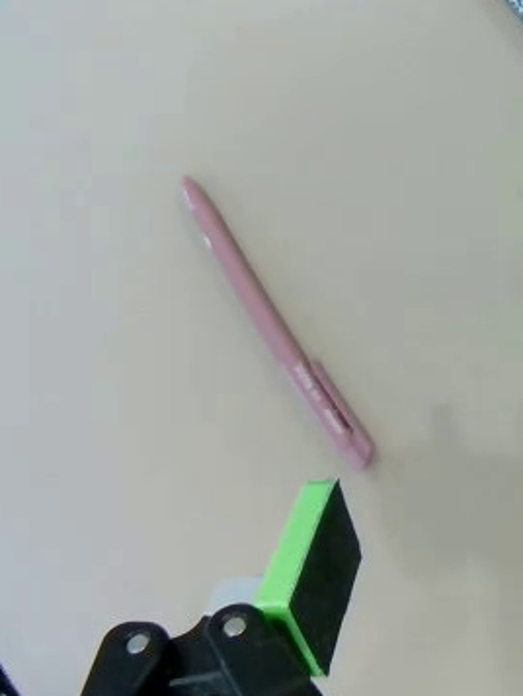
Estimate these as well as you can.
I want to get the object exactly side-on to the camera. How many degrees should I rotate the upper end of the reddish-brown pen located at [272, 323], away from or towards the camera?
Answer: Turn it 20° towards the camera
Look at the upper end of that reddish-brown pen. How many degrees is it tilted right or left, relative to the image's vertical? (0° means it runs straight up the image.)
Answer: 33° left
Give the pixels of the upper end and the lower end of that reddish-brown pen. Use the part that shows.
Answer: [183, 177] and [369, 464]
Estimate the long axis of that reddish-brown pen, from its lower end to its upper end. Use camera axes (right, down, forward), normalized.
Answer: [-0.52, -0.80, 0.30]
